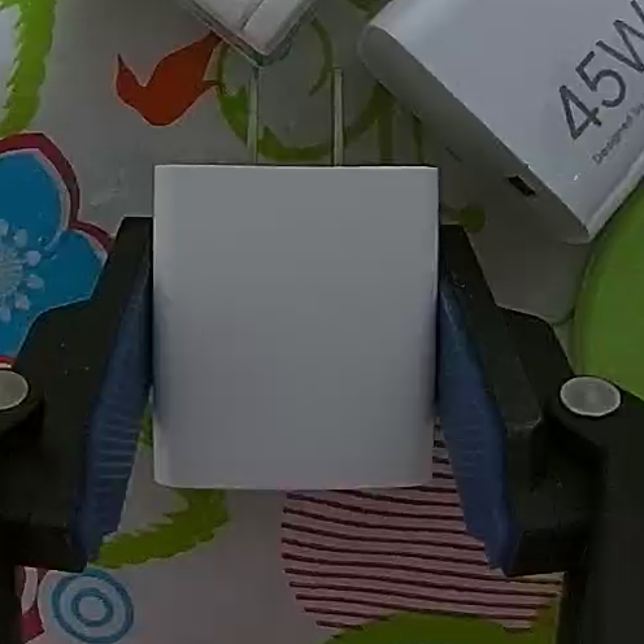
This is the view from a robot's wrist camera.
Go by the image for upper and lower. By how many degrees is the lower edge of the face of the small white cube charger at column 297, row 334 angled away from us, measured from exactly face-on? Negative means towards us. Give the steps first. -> Normal (right, down, forward): x=0.07, y=0.12, z=-0.99
Result: 8
